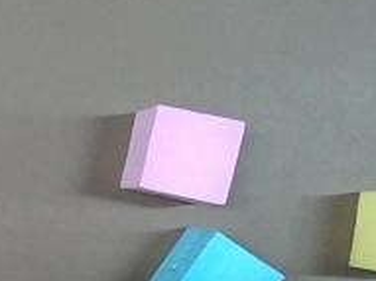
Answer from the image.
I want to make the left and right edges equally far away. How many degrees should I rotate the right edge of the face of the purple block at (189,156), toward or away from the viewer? Turn it 19° toward the viewer.
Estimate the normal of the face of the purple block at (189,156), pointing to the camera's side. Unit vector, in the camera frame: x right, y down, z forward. (0.32, -0.05, -0.95)
